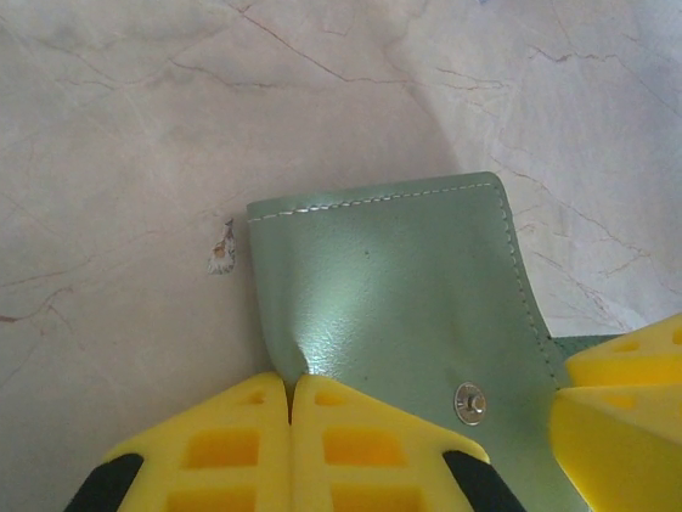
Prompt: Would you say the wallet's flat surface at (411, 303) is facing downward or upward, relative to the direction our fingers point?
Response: up

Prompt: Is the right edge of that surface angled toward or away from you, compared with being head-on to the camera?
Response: away

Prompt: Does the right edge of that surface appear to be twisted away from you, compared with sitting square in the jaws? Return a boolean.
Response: true

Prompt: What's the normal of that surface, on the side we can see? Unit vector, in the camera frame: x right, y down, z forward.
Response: (0.52, -0.06, -0.85)

